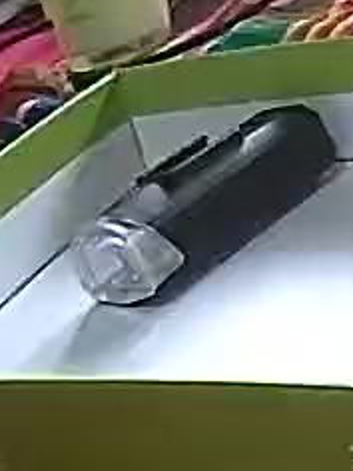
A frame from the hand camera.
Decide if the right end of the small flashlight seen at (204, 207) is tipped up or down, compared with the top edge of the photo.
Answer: up
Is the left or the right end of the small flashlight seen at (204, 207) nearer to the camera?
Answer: left
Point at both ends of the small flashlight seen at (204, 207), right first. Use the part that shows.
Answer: (324, 124) and (87, 296)
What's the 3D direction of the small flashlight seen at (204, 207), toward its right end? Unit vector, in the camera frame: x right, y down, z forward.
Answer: [0.70, -0.51, 0.50]
